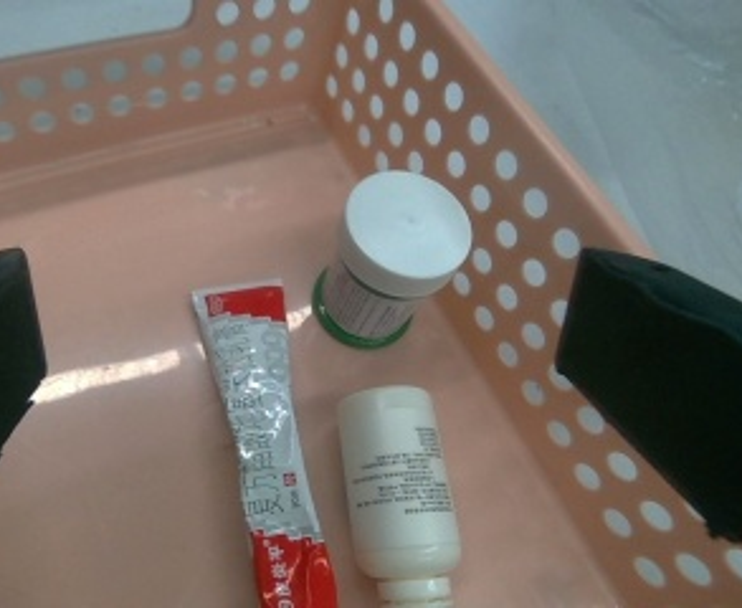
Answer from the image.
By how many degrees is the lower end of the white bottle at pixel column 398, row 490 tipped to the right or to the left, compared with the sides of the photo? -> to the right by 9°
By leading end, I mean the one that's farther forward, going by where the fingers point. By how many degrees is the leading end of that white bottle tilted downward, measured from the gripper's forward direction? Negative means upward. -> -49
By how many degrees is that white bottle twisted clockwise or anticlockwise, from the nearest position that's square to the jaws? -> anticlockwise by 6°
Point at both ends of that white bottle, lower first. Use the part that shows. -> column 416, row 607 and column 382, row 387
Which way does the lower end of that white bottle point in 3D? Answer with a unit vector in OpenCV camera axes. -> x=0.15, y=0.92, z=-0.37
